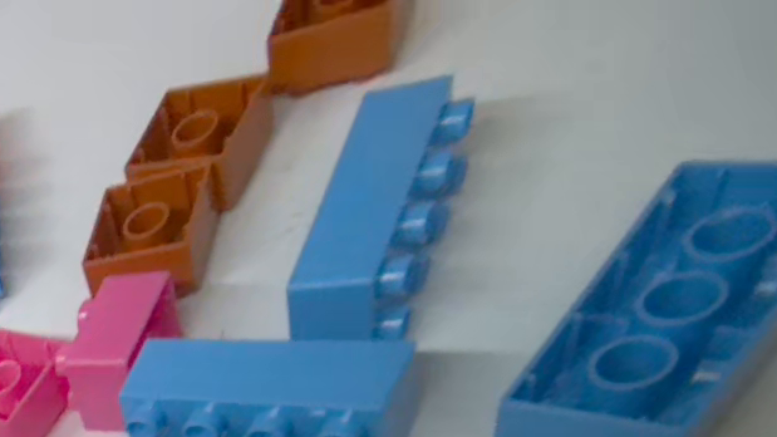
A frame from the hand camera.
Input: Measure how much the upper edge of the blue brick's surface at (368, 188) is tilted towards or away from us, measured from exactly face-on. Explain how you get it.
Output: Normal (right, down, forward): [-0.06, -0.72, -0.69]
Result: Away by 48 deg.
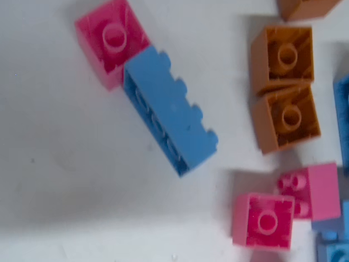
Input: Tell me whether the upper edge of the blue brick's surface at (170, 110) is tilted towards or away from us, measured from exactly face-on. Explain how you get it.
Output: Normal (right, down, forward): [0.16, -0.25, -0.96]
Result: Away.
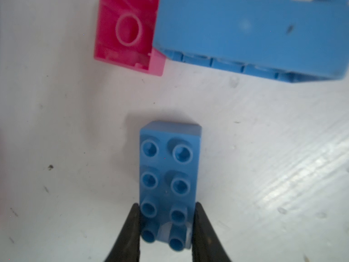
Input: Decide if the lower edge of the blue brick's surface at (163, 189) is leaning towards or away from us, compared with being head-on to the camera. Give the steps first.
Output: Normal (right, down, forward): [-0.15, 0.22, -0.96]
Result: Away.
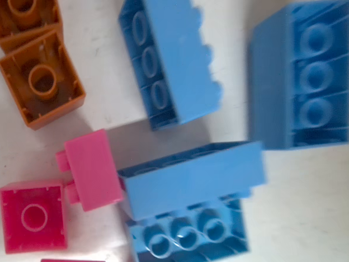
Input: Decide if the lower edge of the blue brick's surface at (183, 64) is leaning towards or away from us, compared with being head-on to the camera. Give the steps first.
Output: Normal (right, down, forward): [0.46, -0.09, -0.88]
Result: Towards.
